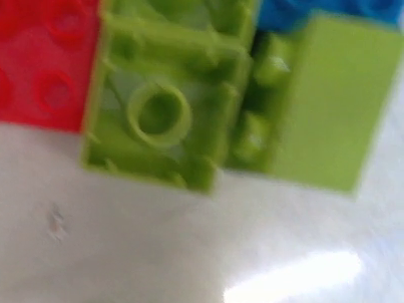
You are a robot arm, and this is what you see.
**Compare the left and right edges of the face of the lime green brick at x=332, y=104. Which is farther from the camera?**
Right

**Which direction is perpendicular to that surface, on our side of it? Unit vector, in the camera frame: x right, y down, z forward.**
x=0.22, y=-0.02, z=-0.98

